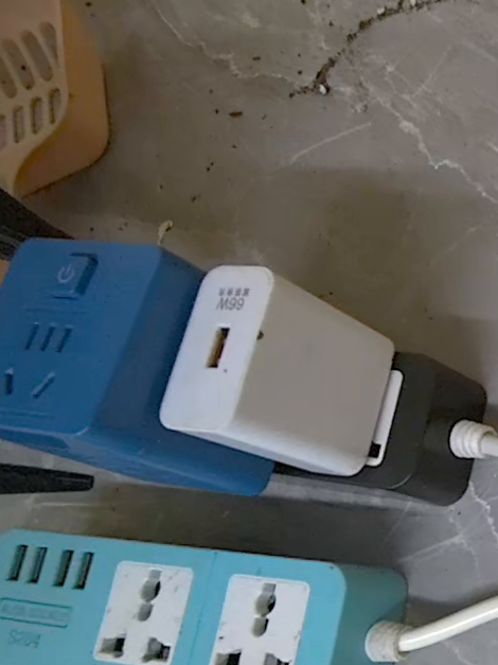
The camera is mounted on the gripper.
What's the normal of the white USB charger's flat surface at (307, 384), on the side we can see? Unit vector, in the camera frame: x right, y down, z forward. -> x=0.60, y=0.01, z=-0.80
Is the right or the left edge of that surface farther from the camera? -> The right edge.
